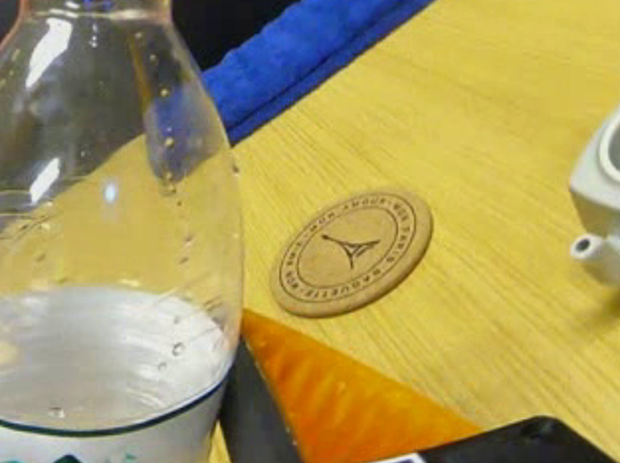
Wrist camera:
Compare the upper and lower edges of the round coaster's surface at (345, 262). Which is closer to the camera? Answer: lower
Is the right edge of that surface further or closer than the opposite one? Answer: closer
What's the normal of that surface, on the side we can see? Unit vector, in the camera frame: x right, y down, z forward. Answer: x=-0.48, y=-0.65, z=-0.58
